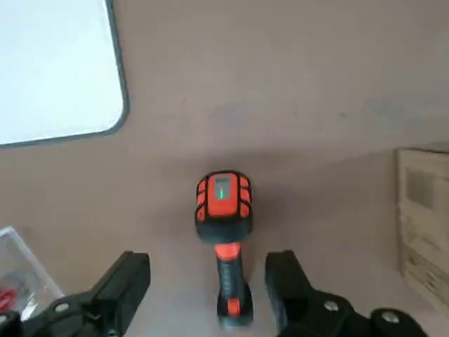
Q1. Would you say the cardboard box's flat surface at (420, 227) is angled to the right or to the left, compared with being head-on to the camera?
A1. left

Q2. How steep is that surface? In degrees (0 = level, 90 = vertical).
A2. 90 degrees

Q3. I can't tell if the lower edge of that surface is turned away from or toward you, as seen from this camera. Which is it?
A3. away

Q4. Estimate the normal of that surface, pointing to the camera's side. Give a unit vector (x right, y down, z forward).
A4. (-0.99, 0.15, 0.06)

